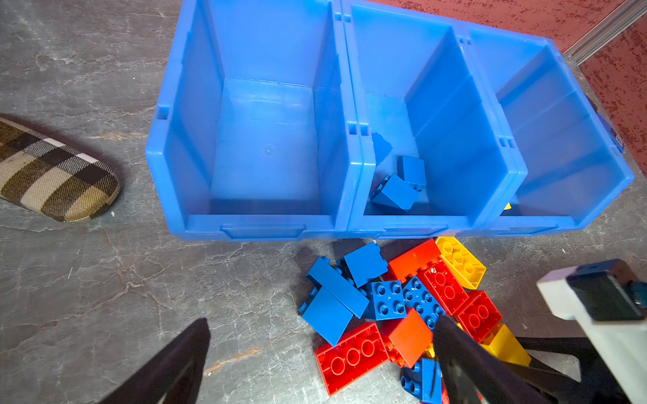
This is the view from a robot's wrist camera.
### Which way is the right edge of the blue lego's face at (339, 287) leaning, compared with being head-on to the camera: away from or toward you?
Away

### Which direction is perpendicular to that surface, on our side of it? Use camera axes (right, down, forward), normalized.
[0.19, -0.37, -0.91]

